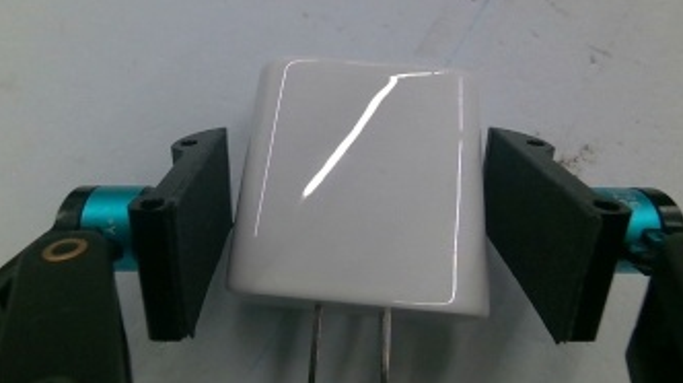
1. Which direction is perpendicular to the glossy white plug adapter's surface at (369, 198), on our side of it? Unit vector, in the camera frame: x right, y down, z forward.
(0.05, -0.28, -0.96)
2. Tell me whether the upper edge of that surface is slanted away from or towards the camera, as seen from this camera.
Away
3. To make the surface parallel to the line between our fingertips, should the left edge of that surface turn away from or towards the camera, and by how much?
0°
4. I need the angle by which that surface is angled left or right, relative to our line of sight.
Right by 6°
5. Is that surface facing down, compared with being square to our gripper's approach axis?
Nope
